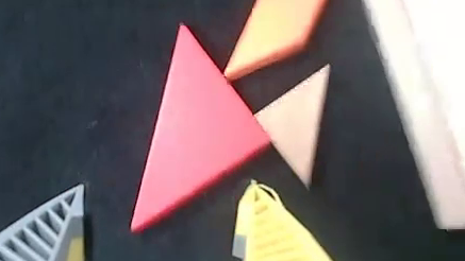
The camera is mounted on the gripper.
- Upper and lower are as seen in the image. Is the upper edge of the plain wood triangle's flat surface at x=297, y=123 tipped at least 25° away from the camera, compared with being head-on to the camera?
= no
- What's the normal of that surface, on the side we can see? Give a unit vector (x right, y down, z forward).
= [-0.20, -0.22, -0.96]
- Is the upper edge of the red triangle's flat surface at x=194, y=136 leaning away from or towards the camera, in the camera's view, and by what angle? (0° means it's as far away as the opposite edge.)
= away from the camera by 14°
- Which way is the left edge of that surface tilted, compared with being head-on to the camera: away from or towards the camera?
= away from the camera
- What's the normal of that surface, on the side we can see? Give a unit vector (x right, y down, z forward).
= [-0.18, -0.24, -0.95]
